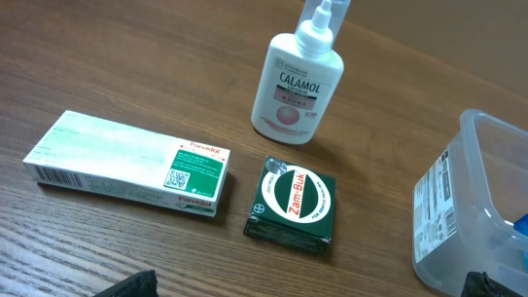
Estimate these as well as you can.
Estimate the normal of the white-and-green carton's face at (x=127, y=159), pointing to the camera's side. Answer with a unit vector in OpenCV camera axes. x=0.17, y=-0.65, z=-0.74
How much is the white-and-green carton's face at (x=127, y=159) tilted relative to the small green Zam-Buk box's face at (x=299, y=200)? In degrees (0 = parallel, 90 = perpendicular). 6 deg
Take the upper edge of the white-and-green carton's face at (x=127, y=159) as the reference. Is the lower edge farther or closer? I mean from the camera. Closer
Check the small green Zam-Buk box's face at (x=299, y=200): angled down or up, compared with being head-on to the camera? Up
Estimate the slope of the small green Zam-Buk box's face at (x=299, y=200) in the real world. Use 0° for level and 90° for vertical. 3 deg
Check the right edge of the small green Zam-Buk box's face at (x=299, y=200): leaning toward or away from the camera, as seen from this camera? Away
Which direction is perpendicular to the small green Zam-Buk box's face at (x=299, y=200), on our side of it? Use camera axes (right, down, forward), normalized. x=0.24, y=-0.70, z=-0.67
